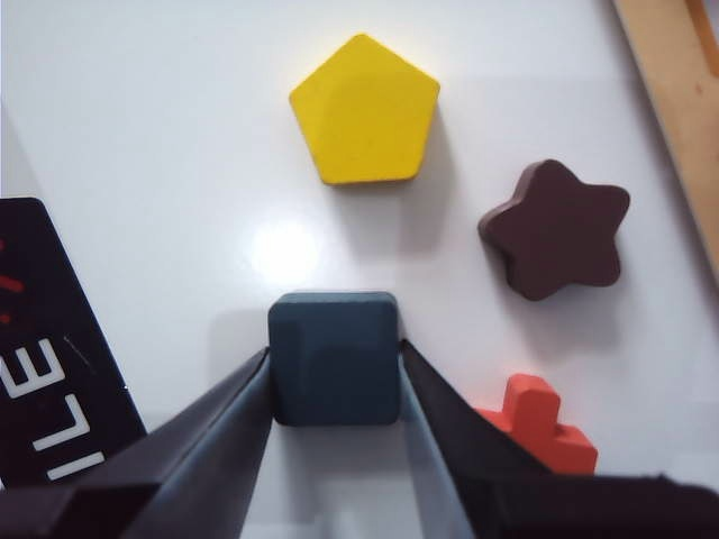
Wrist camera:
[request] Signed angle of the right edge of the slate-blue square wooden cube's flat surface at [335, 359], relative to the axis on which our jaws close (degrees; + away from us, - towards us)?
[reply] -5
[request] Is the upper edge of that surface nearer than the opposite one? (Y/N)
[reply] Y
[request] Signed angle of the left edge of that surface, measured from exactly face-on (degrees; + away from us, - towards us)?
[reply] 7
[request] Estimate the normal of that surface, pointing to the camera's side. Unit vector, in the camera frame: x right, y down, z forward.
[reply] (-0.06, 0.14, -0.99)
